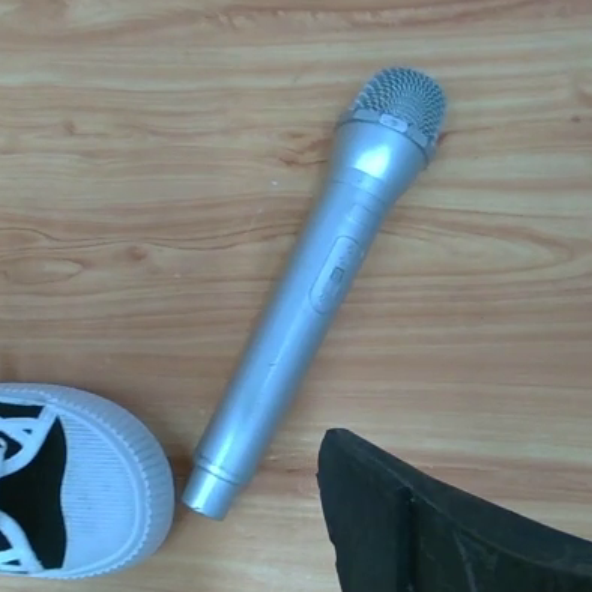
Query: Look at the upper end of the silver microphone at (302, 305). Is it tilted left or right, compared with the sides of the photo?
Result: right
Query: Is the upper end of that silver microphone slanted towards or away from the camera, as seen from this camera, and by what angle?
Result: away from the camera by 9°
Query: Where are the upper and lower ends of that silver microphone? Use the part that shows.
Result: (417, 70) and (200, 514)
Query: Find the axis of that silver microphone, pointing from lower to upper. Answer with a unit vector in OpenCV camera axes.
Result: (0.42, -0.89, 0.15)
